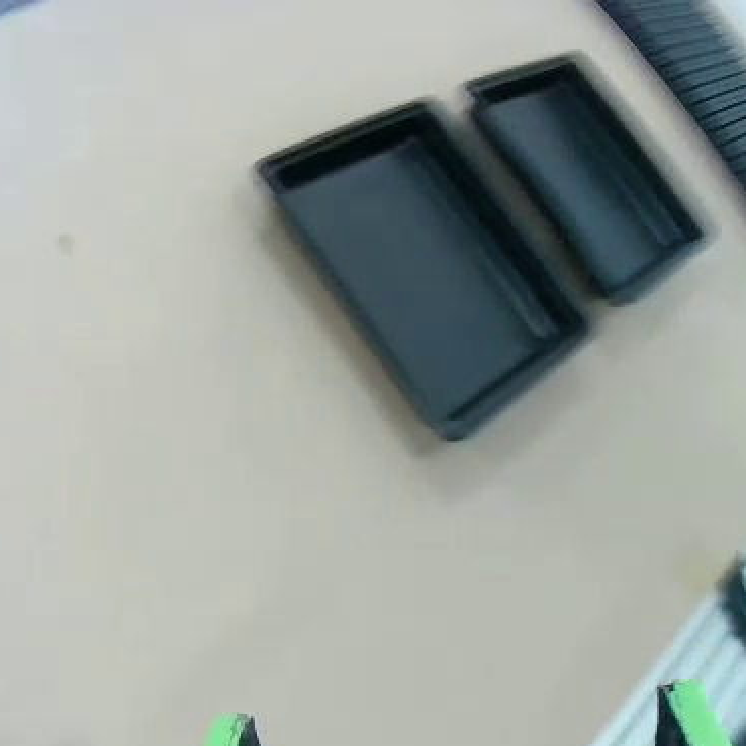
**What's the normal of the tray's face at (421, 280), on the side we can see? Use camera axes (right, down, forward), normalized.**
[0.36, -0.35, -0.87]

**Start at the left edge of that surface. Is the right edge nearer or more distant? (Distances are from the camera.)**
more distant

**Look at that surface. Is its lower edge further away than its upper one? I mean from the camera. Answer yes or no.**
no

